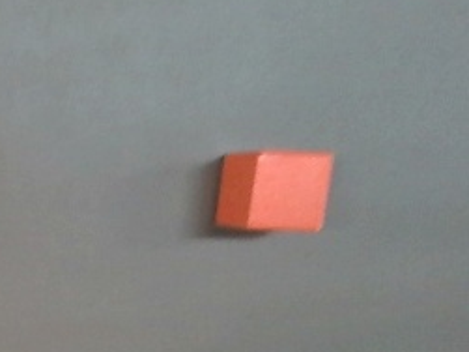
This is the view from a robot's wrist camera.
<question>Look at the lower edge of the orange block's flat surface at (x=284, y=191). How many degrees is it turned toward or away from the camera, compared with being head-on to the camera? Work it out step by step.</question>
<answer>Normal (right, down, forward): x=0.43, y=-0.03, z=-0.90
Result: 0 degrees</answer>
